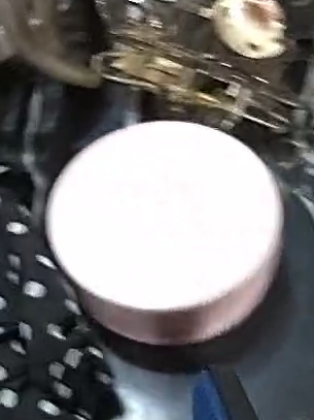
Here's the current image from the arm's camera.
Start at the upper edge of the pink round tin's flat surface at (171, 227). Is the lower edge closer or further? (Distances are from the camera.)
Closer.

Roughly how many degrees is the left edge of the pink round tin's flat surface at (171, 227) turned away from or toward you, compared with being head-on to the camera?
Away by 5°.

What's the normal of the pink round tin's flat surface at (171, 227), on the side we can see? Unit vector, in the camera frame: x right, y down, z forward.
(-0.09, -0.58, -0.81)

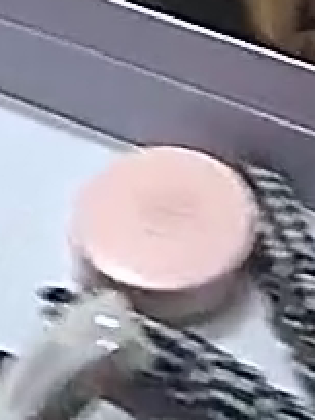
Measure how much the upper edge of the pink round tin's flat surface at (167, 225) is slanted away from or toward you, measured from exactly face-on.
Away by 35°.

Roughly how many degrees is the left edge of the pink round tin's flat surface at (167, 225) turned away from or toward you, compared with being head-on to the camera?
Away by 1°.

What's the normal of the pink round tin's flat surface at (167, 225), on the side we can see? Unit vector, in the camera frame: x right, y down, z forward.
(-0.01, -0.59, -0.81)

